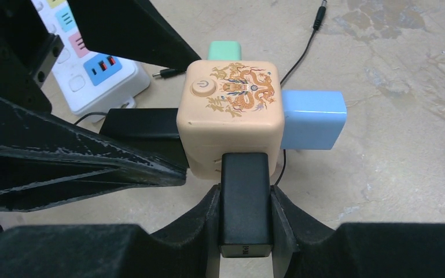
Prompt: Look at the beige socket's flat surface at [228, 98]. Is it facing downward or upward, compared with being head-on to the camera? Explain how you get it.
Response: Normal (right, down, forward): x=-0.06, y=-0.57, z=-0.82
Result: up

